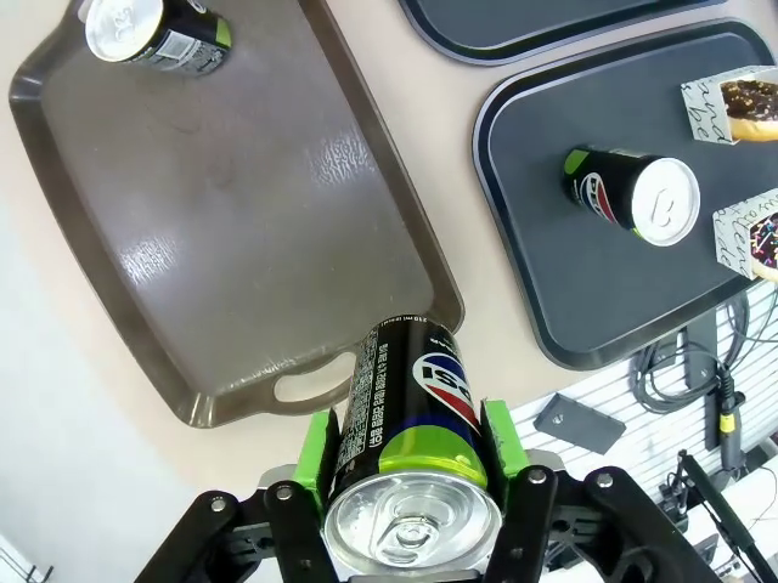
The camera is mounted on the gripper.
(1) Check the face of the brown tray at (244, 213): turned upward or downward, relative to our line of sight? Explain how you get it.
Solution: Normal (right, down, forward): x=0.01, y=0.37, z=-0.93
Result: Down.
